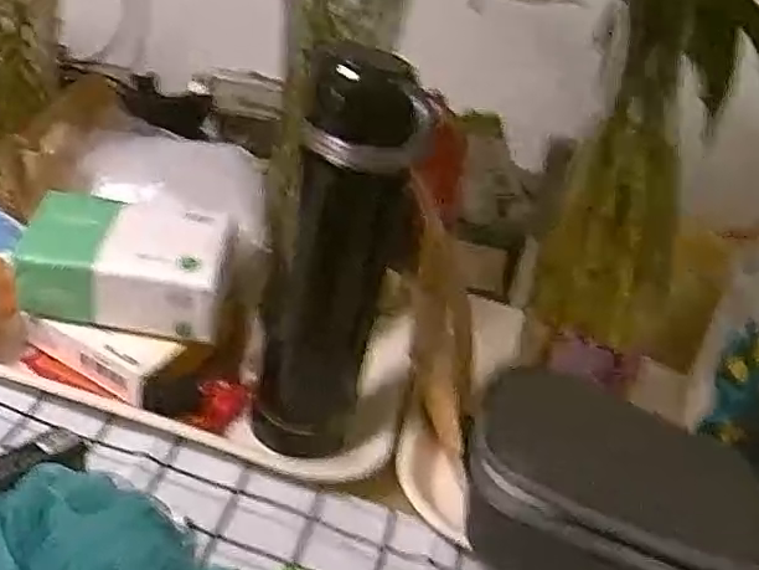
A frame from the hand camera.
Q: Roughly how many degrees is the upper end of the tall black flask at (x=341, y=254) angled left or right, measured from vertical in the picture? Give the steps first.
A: Ends: upper (x=377, y=51); lower (x=288, y=456)
Result: 12 deg right
